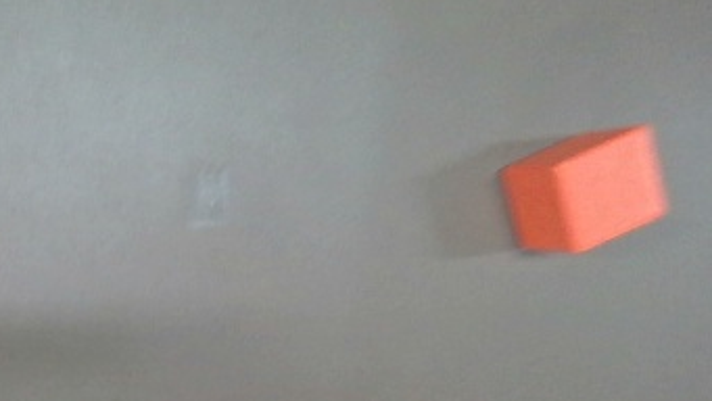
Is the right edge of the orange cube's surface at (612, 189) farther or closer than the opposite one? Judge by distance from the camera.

Farther

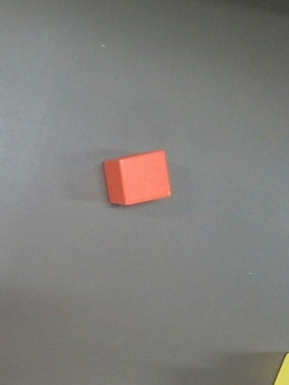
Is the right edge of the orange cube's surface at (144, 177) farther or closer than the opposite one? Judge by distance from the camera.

Farther

